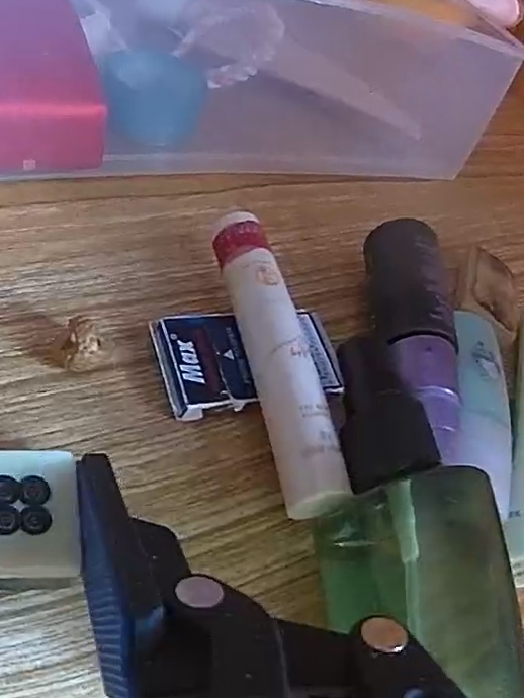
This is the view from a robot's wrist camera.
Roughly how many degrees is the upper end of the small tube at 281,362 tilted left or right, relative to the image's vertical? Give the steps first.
Ends: upper 229,213; lower 322,515
Result: left by 17 degrees

